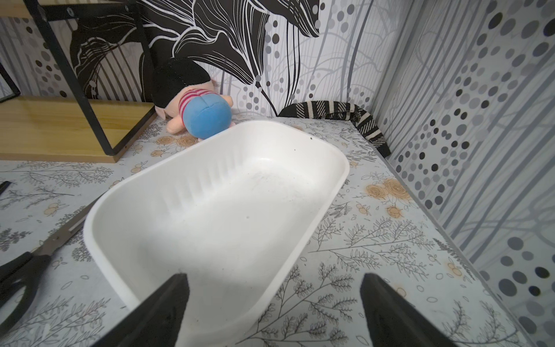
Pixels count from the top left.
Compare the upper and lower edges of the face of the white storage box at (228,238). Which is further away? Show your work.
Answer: Normal (right, down, forward): x=0.11, y=-0.77, z=-0.62
Result: upper
